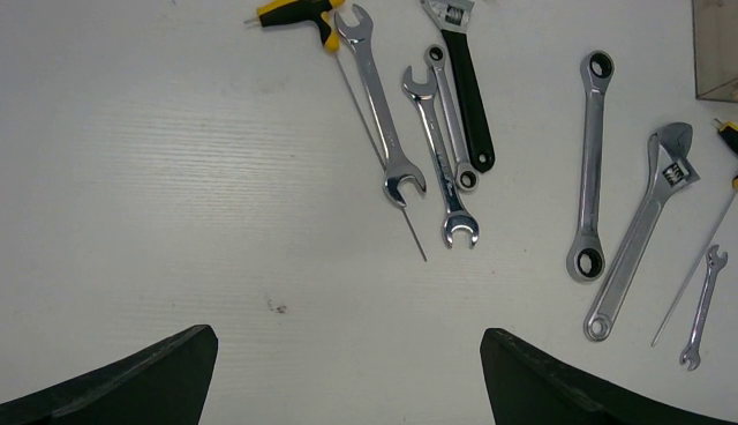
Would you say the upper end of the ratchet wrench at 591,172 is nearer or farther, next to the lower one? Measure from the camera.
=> Farther
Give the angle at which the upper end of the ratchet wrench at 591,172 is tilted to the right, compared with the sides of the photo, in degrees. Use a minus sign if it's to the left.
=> 4
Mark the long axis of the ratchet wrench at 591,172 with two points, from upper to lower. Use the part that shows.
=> 599,50 and 583,282
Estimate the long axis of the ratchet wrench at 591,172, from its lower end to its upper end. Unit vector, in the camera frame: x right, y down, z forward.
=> [0.11, -0.97, 0.23]
